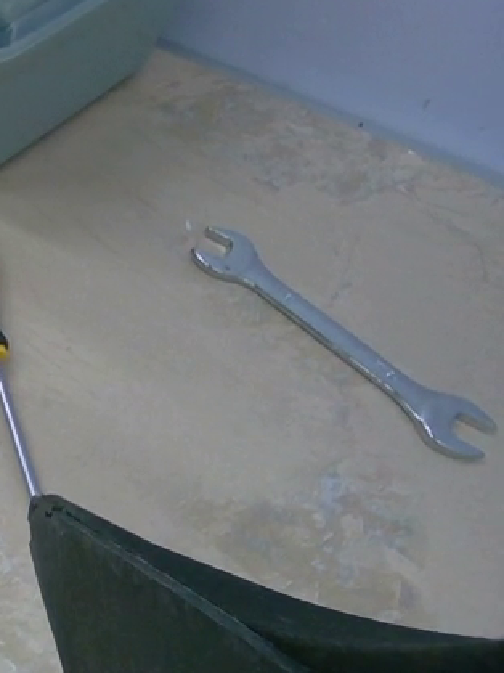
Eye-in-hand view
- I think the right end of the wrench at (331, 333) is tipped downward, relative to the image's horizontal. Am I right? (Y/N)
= Y
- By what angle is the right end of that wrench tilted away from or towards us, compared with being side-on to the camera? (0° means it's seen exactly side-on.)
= Towards us by 3 degrees.
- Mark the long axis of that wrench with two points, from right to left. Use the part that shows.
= (488, 452) and (201, 233)
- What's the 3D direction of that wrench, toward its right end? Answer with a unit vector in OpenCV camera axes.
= x=0.72, y=0.68, z=-0.12
